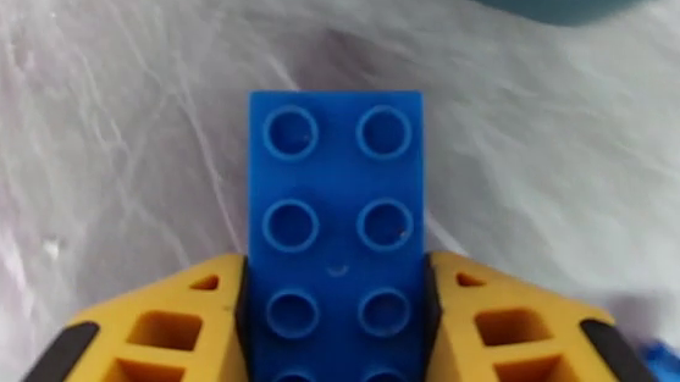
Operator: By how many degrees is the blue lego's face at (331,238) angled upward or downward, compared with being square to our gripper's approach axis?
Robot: Upward by 45 deg
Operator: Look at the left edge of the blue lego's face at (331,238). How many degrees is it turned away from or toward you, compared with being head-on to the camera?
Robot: Toward me by 1 deg
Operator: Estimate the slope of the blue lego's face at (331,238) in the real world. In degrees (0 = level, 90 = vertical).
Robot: 3 deg
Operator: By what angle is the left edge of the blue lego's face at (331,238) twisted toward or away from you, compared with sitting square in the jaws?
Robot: Toward me by 2 deg
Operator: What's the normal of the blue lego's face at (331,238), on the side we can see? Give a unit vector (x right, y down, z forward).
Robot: x=0.04, y=0.02, z=-1.00
